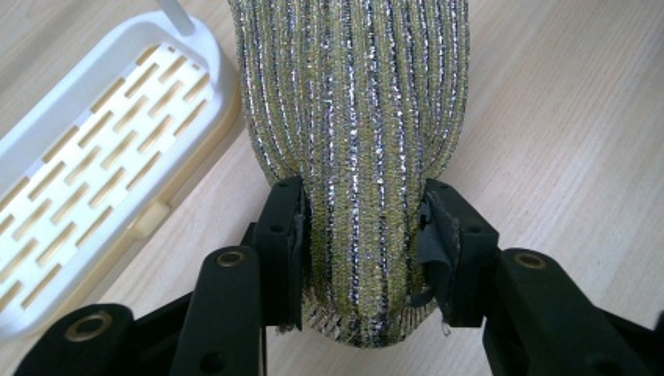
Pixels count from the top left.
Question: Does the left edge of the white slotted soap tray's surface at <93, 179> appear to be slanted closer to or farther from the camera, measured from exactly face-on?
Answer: farther from the camera

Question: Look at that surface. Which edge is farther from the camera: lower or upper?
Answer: the upper edge

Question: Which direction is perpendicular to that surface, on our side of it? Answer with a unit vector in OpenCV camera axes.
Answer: (-0.11, -0.25, -0.96)

